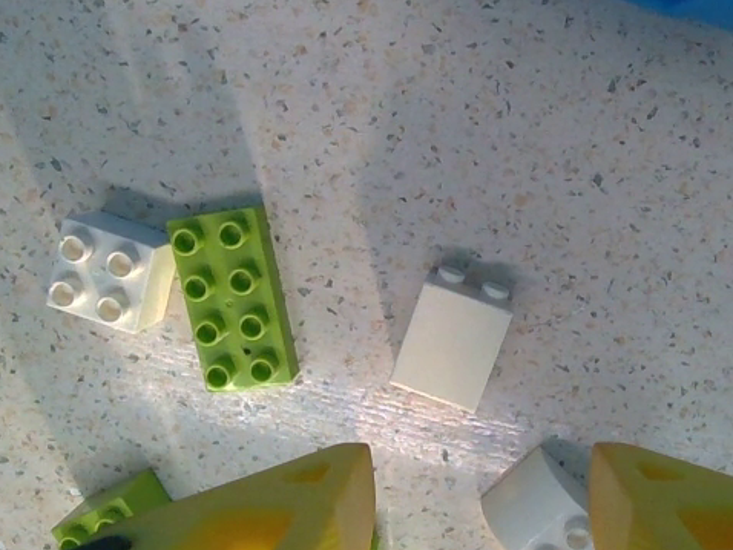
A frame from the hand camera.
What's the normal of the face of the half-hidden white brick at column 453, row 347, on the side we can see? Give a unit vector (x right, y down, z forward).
(-0.19, 0.21, -0.96)

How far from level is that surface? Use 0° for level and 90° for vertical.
0 degrees

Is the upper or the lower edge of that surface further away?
the lower edge

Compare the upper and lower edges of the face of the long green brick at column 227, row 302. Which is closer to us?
the upper edge

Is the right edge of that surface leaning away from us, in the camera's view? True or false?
false

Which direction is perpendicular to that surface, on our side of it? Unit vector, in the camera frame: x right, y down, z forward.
(-0.19, 0.22, -0.96)

